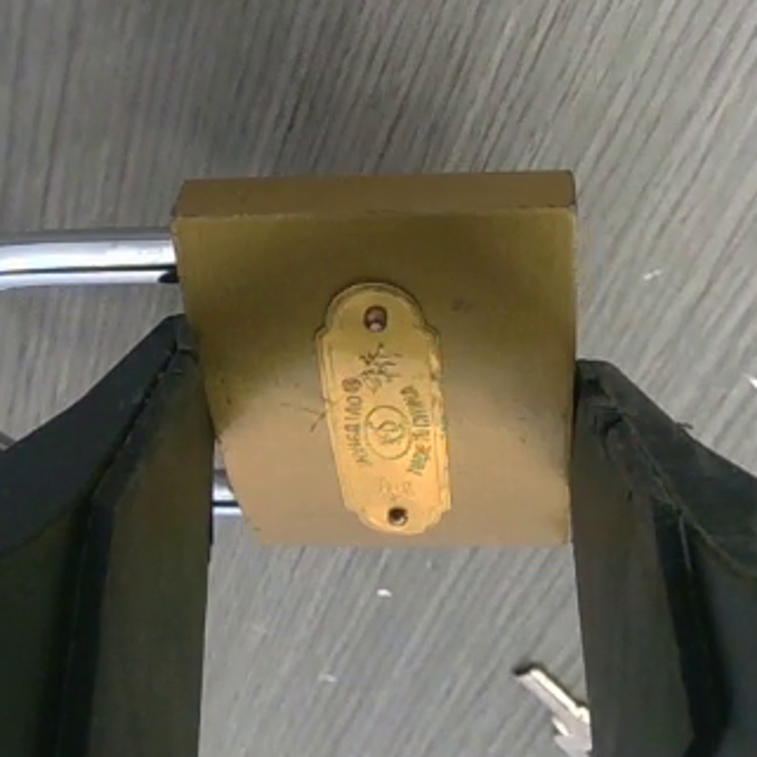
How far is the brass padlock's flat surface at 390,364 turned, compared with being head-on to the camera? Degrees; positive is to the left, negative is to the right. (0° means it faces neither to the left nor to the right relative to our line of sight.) 6
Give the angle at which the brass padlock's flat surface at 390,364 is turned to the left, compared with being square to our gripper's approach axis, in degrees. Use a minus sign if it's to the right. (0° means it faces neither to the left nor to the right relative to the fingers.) 4
